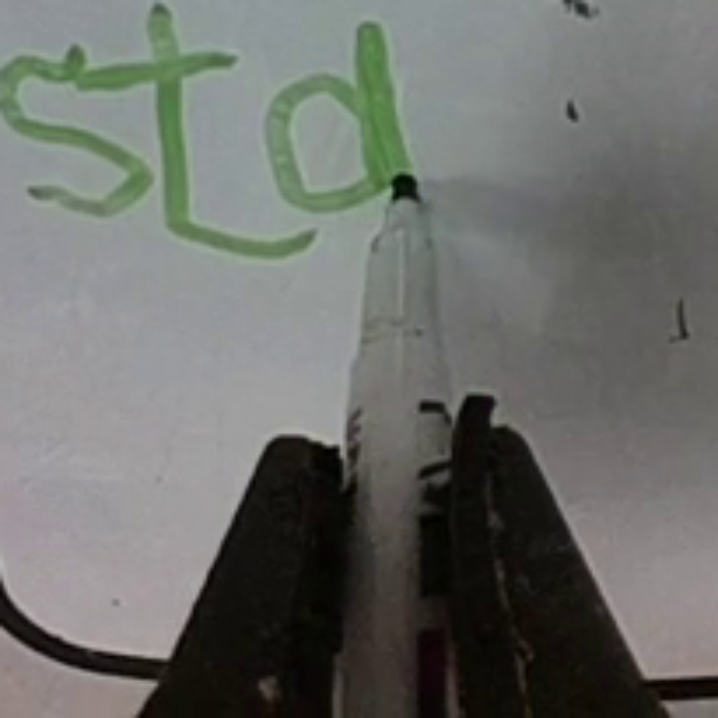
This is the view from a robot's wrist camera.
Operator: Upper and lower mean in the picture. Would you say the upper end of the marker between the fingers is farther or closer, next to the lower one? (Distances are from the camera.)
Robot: farther
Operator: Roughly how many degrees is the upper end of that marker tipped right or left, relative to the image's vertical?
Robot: right by 1 degree
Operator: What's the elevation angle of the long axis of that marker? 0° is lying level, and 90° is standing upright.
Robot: 40 degrees
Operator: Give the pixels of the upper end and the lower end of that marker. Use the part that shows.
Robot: (401, 176) and (392, 716)
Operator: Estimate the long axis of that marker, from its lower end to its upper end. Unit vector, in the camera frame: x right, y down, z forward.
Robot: [0.04, -0.51, 0.86]
